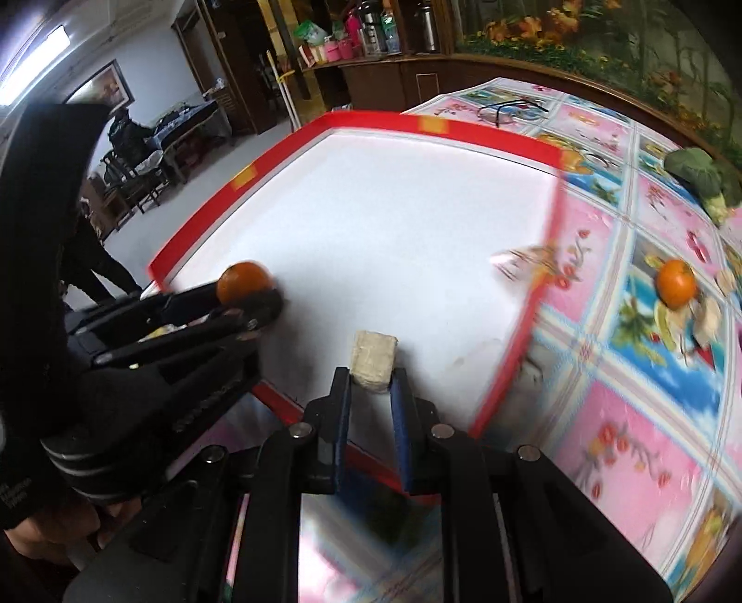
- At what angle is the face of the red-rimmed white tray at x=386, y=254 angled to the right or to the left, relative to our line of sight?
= 10 deg left
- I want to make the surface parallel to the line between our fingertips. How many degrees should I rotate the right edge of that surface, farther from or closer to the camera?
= turn it 11 deg farther from the camera
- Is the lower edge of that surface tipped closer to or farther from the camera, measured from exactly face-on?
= closer
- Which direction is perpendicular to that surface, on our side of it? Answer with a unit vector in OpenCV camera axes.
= [-0.17, -0.54, -0.82]
